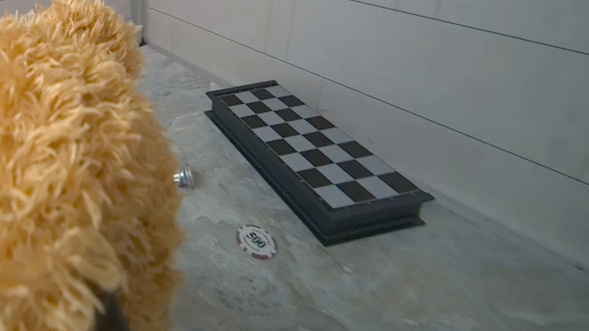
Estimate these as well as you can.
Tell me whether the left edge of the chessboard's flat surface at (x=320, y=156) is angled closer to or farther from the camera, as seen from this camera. Closer.
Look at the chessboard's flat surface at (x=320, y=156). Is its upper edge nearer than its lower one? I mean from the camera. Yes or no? No.
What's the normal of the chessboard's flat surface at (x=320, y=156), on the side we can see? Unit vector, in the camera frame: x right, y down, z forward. (0.19, -0.76, -0.62)
